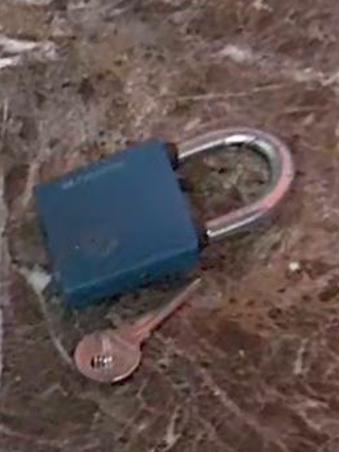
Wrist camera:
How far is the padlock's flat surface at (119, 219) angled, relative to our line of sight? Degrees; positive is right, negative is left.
-3
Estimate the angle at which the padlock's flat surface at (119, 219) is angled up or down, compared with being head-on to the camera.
Up by 36°
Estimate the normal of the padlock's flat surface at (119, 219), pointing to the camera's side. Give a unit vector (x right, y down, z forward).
x=-0.01, y=-0.58, z=-0.81
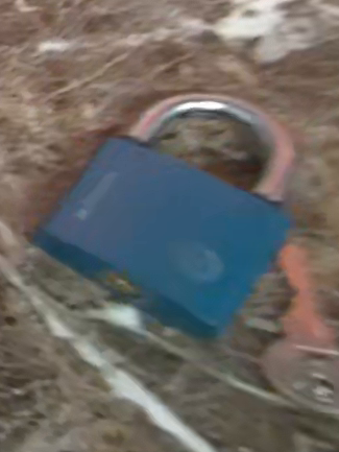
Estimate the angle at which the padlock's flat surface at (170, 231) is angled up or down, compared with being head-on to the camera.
Up by 26°
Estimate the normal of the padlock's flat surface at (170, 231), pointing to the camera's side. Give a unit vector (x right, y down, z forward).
x=0.20, y=-0.43, z=-0.88
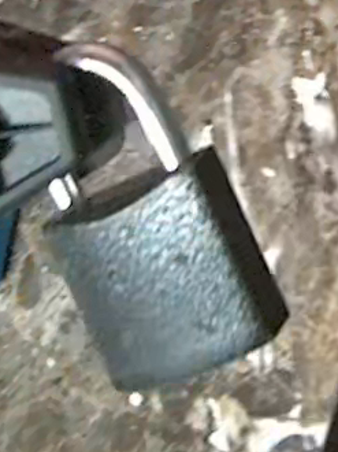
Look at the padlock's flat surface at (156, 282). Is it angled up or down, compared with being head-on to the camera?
Down
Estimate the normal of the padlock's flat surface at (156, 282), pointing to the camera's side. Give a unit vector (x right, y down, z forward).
x=-0.48, y=0.37, z=-0.79
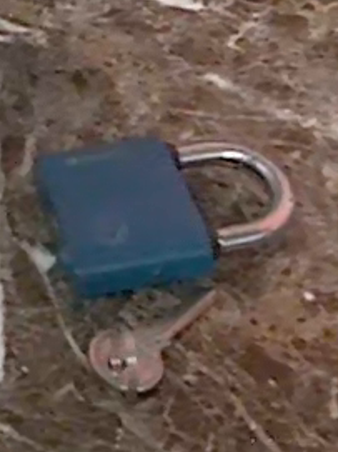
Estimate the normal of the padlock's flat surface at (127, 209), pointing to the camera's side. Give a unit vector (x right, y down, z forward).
x=0.07, y=-0.62, z=-0.78
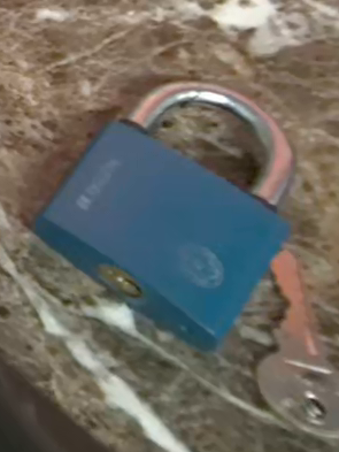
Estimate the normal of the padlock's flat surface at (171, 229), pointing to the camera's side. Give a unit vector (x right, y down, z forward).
x=0.29, y=-0.38, z=-0.87
